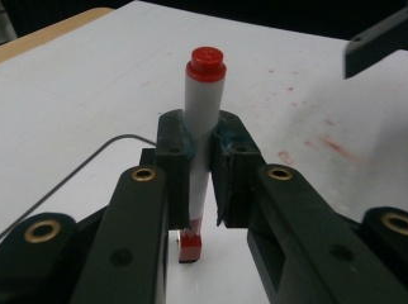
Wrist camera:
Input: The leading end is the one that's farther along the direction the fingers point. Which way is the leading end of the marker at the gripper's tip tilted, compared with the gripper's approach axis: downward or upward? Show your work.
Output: Ends: lower x=191, y=262; upper x=207, y=47
Axis, upper to lower (right, down, forward): x=-0.07, y=0.84, z=0.53
Fingers: x=-0.07, y=-0.30, z=0.95
Result: downward
